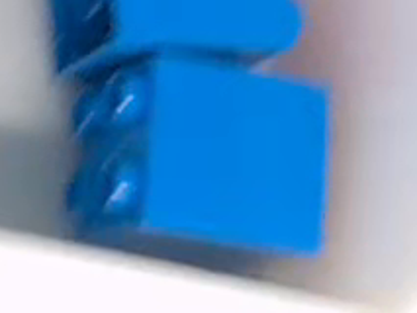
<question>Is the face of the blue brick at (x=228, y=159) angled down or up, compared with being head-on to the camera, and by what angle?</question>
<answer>Up by 6 degrees</answer>
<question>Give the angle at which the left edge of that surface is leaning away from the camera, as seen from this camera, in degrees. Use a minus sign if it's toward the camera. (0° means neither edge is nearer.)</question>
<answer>-30</answer>
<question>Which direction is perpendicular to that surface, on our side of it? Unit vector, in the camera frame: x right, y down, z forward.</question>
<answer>(0.48, -0.09, -0.87)</answer>
